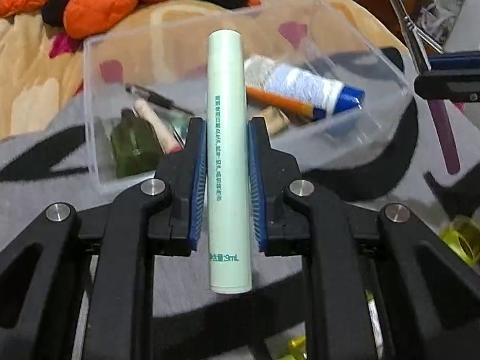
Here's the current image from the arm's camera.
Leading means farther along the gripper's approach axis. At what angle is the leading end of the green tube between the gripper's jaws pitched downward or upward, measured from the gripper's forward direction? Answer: up by 43°
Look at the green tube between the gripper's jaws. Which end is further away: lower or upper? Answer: upper
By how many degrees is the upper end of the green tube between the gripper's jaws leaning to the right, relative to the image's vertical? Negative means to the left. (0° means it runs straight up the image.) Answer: -1
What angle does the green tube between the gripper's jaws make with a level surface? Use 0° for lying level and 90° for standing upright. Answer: 18°
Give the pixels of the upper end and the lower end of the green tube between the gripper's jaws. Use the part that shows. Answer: (225, 29) and (230, 294)
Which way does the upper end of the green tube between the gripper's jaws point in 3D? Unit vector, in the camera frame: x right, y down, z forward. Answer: x=-0.03, y=-0.99, z=0.13
